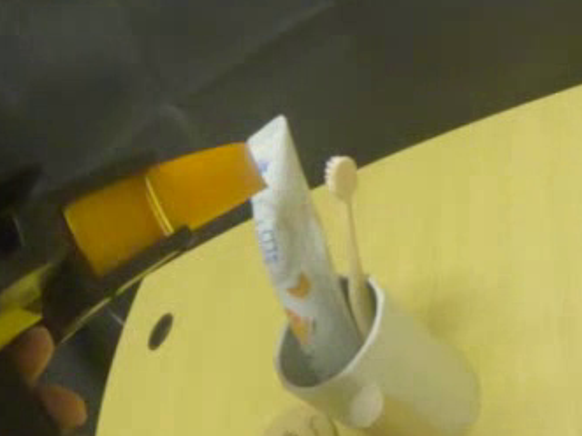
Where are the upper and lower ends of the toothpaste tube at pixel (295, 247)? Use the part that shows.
(268, 119) and (338, 373)
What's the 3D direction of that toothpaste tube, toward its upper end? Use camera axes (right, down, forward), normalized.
(-0.26, -0.96, -0.09)
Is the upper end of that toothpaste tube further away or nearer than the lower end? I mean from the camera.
nearer
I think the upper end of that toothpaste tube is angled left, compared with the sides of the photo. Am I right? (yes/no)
yes
